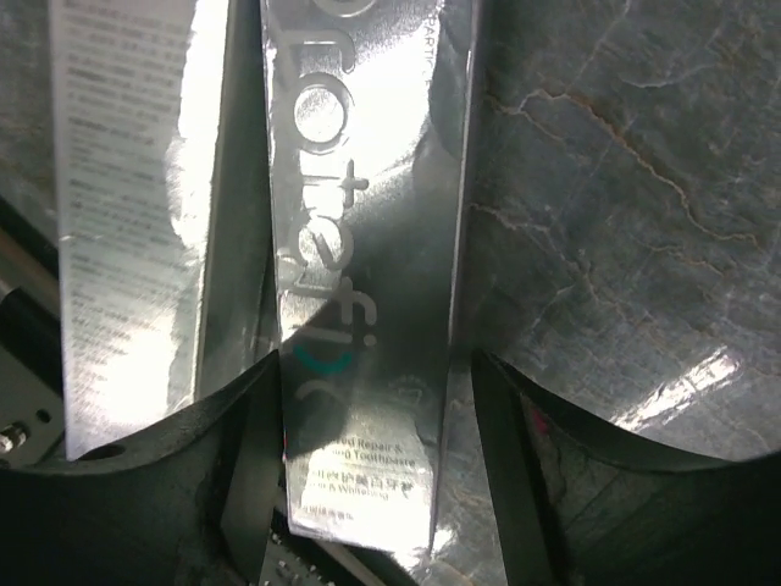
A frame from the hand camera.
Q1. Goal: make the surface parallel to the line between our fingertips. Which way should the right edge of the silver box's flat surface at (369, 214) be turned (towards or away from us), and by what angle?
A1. Turn it 10° away from us.

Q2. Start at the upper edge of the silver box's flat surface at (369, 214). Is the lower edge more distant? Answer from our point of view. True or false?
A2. True.

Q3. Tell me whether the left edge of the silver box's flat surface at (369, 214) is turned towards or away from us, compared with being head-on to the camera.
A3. Away from us.

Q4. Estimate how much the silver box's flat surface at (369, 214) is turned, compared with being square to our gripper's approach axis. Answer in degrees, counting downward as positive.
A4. -30

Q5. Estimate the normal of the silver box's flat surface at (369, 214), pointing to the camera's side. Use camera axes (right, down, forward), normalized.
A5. [-0.16, 0.32, -0.93]

